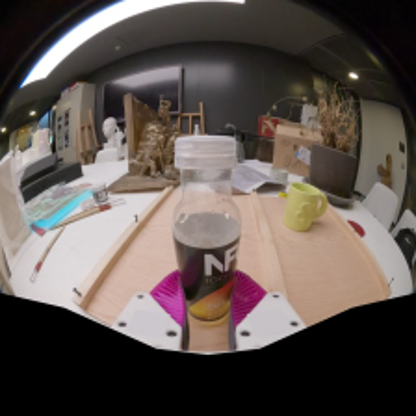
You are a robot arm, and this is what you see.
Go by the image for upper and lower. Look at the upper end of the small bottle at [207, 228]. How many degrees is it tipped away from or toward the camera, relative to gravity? 13 deg away
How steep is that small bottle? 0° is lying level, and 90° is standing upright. 77 deg
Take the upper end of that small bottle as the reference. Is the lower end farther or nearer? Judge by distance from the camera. farther
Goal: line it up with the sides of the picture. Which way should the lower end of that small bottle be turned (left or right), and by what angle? turn it 1 deg left
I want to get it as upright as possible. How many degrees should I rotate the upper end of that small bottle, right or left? turn it 2 deg right
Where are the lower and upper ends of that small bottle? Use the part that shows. [209, 320] and [206, 135]
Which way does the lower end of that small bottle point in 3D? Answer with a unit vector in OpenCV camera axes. x=0.01, y=0.97, z=0.25
